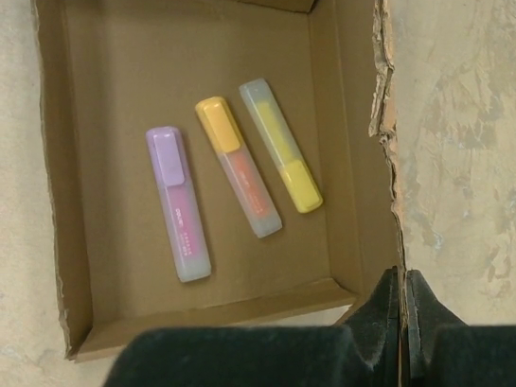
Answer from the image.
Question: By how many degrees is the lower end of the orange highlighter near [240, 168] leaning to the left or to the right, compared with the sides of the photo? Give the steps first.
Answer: Ends: lower [270, 234]; upper [208, 98]
Result: 25° right

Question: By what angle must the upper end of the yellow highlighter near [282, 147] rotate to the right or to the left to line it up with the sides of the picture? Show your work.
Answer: Ends: upper [251, 81]; lower [312, 210]
Result: turn it 26° right

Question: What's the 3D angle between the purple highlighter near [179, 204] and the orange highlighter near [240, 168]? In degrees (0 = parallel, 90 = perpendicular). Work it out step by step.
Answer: Ends: lower [195, 279]; upper [163, 127]
Axis, upper to lower (right, down, forward): (0.19, 0.98, -0.01)
Other ends: upper [208, 98]; lower [270, 234]
Other axis, lower to upper: (-0.40, -0.92, -0.03)
Result: 13°

